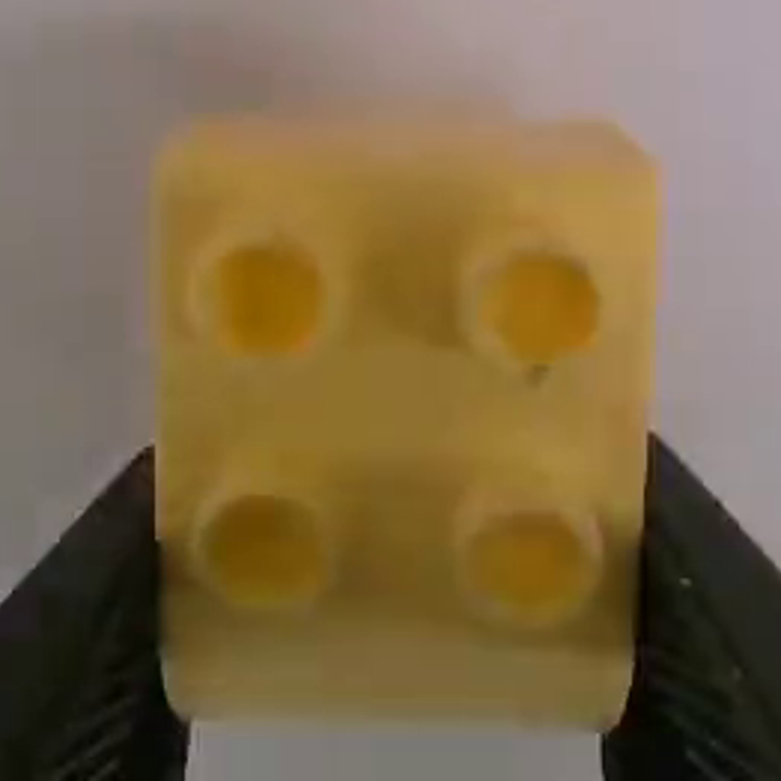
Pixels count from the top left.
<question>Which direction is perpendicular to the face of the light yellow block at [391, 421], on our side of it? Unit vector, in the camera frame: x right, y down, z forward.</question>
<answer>x=-0.05, y=0.37, z=-0.93</answer>
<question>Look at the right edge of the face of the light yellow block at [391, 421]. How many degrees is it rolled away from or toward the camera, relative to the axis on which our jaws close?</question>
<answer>2 degrees toward the camera</answer>
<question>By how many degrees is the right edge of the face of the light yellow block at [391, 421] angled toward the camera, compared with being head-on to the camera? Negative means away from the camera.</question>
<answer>3</answer>
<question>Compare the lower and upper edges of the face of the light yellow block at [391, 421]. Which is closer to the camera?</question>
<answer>The upper edge</answer>
